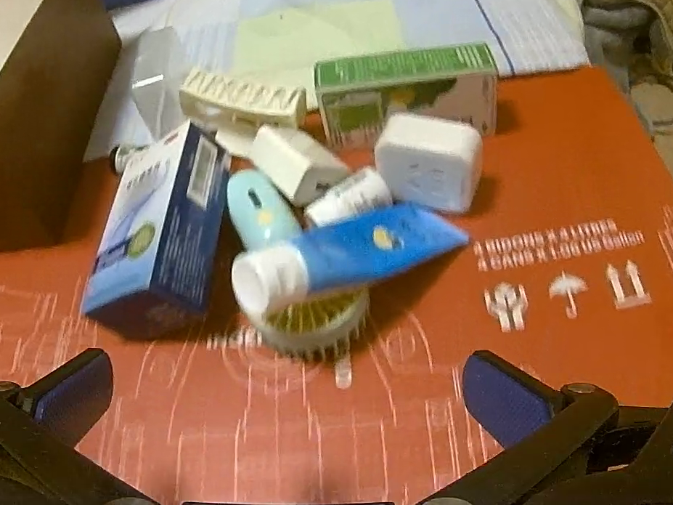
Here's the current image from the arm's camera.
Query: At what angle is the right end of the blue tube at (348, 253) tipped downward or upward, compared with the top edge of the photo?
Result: 18° upward
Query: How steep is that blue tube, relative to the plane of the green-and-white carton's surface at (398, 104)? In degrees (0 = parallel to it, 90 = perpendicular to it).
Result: 33°
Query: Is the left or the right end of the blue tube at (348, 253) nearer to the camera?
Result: the left end
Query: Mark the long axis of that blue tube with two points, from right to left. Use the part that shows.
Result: (461, 215) and (234, 289)
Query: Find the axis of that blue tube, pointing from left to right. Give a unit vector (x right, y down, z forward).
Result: [0.67, -0.21, 0.71]
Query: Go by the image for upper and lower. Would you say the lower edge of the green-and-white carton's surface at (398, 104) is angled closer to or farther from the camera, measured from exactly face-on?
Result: farther from the camera
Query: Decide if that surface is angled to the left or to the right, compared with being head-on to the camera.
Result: to the right
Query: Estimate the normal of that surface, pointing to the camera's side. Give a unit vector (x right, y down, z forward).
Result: [0.07, 0.80, -0.60]
